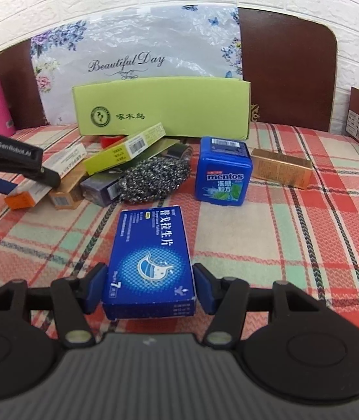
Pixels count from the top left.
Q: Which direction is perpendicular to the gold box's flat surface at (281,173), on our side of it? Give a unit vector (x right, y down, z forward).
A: x=-0.42, y=0.52, z=-0.75
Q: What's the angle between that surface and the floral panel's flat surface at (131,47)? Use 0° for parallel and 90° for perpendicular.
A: 16°.
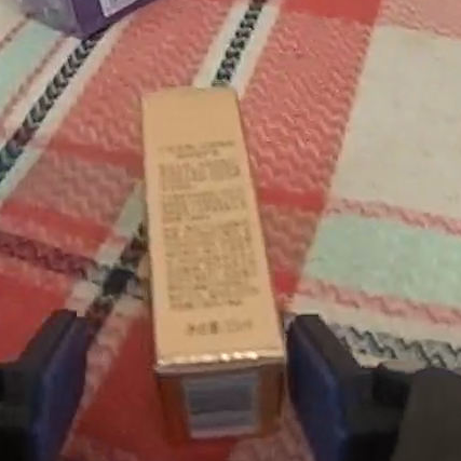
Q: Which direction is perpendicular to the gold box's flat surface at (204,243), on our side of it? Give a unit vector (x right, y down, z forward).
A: x=-0.07, y=-0.65, z=-0.76
